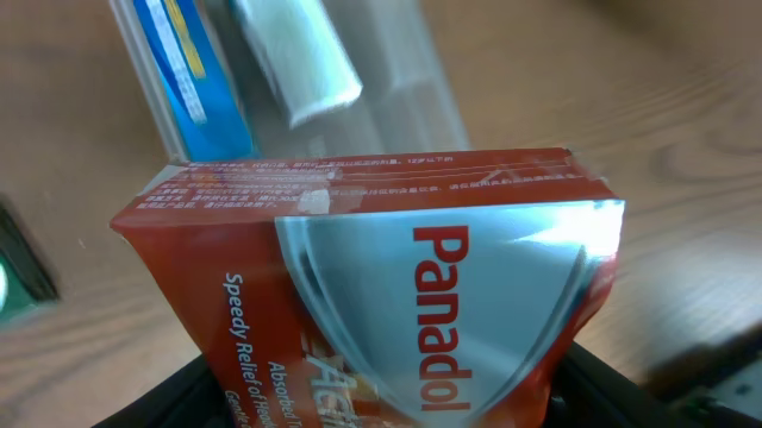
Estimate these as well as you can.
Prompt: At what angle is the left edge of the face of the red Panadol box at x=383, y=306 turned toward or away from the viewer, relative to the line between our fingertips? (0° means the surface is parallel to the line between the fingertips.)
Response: 1 degree toward the viewer

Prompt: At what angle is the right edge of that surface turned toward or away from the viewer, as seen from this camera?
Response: 1 degree away from the viewer

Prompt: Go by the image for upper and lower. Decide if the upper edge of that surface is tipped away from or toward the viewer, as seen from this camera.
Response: Toward the viewer

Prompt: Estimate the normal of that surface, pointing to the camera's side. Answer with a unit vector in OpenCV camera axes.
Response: (0.00, 0.41, -0.91)

